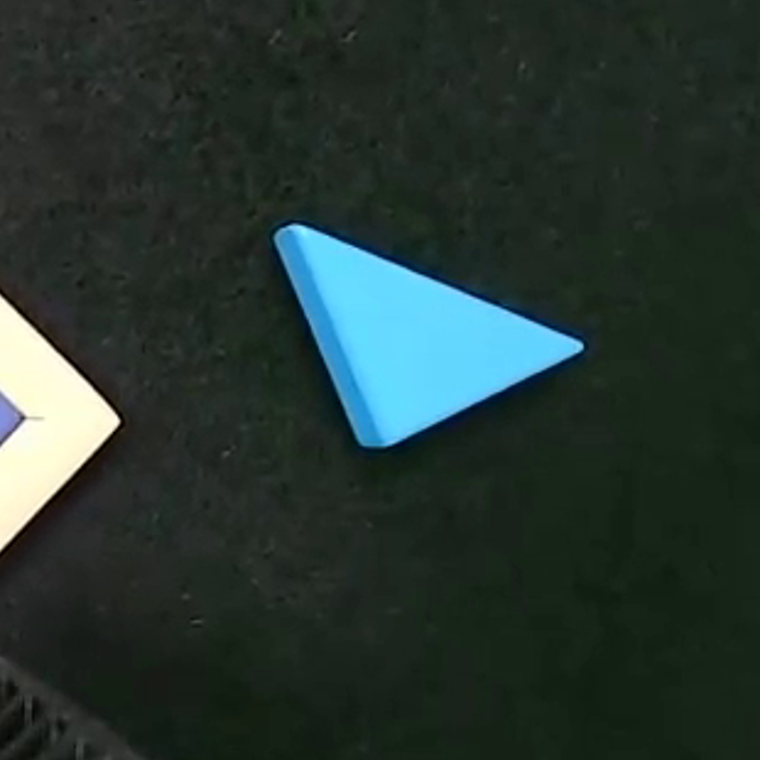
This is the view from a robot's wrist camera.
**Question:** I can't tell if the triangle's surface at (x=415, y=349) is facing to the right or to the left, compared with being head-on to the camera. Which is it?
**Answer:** to the right

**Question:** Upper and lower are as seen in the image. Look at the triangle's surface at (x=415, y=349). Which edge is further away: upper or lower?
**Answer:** the upper edge

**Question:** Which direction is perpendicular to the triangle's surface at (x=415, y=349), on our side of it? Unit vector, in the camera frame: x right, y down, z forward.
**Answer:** (0.47, -0.12, -0.87)

